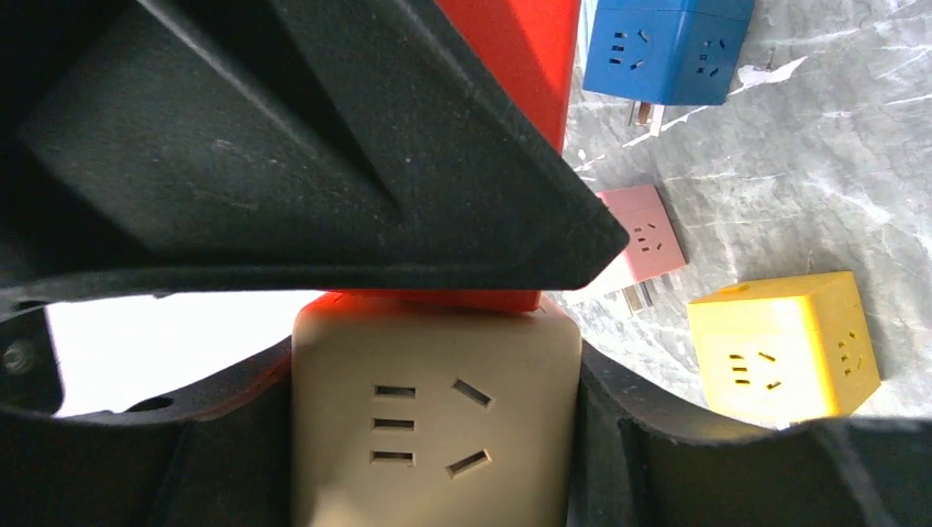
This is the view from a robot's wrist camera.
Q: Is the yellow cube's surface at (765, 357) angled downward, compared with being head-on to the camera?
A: yep
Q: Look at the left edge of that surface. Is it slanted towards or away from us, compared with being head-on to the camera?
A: away
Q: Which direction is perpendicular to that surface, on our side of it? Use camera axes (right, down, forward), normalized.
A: x=-0.82, y=0.17, z=-0.55
